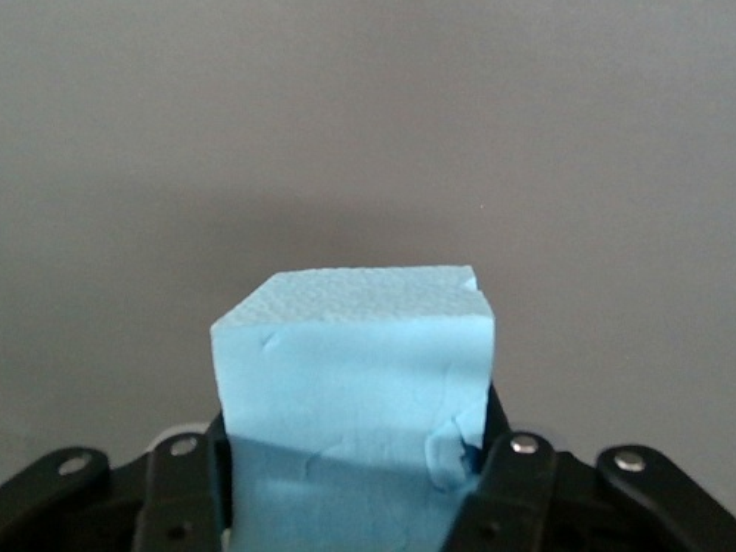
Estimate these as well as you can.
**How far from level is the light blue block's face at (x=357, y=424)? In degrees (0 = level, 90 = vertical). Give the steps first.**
Normal (right, down, forward): (-0.05, 0.14, -0.99)
Up: (-0.20, 0.34, -0.92)
Result: 15°

